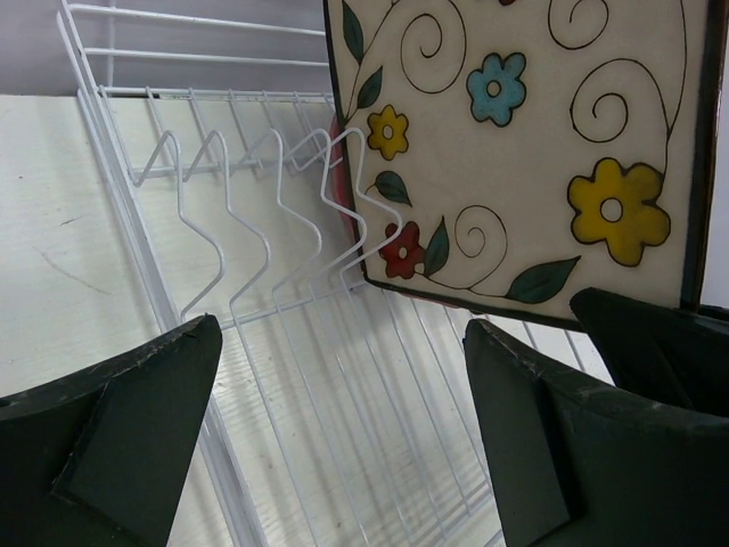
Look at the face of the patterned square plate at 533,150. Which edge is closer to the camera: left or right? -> Right.
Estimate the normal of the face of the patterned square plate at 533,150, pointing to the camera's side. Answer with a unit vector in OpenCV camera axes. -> (-0.70, 0.28, -0.65)
